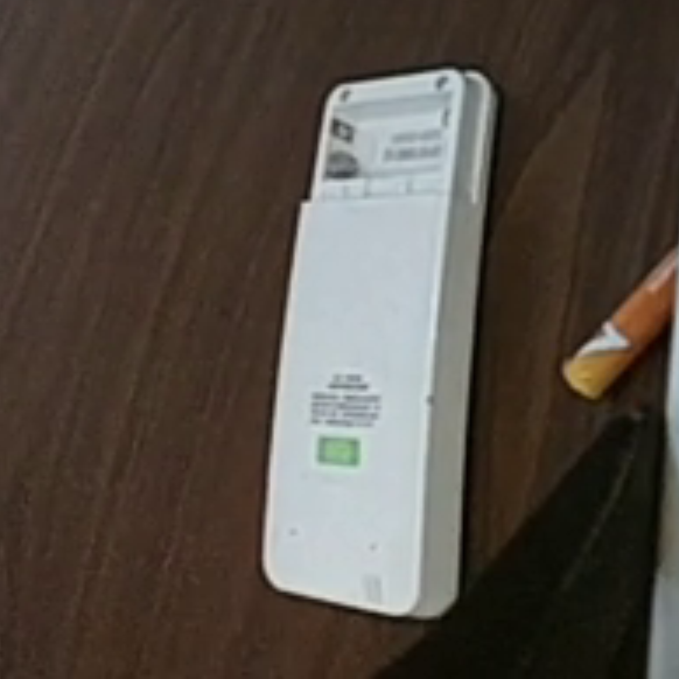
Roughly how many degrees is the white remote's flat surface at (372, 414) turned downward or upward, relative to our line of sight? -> upward by 11°
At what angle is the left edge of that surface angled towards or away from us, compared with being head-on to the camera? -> away from us by 43°
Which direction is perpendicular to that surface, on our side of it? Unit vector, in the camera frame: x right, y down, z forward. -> x=-0.70, y=-0.19, z=-0.69
